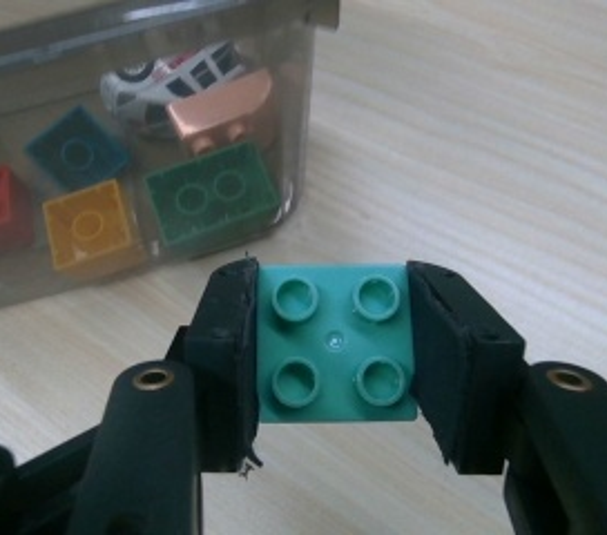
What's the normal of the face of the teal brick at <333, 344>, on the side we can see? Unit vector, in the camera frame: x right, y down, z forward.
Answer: (0.04, -0.29, -0.96)
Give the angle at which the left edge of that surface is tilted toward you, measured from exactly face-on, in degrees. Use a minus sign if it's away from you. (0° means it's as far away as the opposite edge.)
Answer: 6
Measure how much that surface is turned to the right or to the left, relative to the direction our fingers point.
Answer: 0 degrees
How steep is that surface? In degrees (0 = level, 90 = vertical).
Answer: 9 degrees
